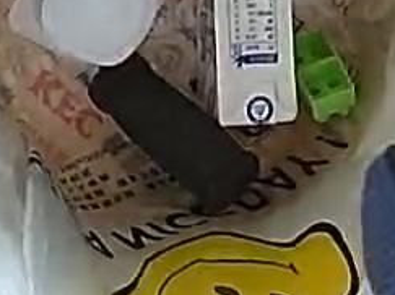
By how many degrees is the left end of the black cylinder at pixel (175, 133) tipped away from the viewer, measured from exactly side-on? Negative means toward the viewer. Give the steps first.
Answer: Ends: left (101, 64); right (249, 202)
Axis, right to left (right, down, forward): (-0.73, -0.68, 0.09)
Result: 7
